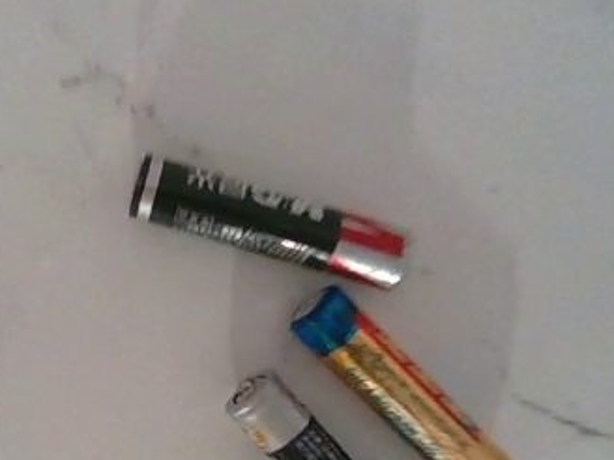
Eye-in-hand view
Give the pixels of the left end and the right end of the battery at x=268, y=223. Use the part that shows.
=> x=135, y=185 and x=406, y=263
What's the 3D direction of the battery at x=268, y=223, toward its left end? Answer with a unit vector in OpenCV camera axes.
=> x=-0.93, y=-0.29, z=-0.22
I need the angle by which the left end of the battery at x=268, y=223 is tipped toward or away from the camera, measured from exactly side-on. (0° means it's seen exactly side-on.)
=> 10° toward the camera
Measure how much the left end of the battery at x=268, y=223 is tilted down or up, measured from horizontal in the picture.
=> 16° up
